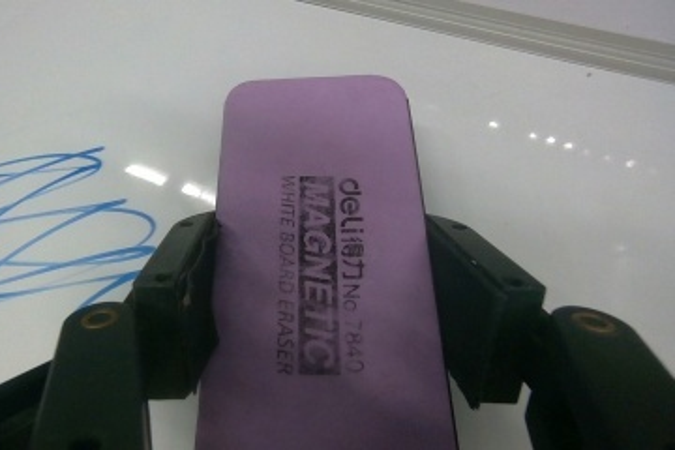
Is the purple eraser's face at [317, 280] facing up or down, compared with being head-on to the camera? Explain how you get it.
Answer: Normal (right, down, forward): (0.06, -0.34, -0.94)
Result: Up
